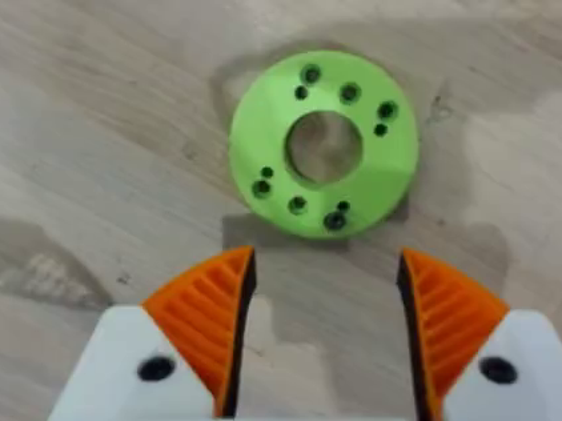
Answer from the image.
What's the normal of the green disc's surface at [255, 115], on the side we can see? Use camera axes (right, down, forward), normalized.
x=-0.10, y=0.26, z=-0.96
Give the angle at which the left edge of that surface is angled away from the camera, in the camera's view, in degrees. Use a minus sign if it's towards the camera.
9
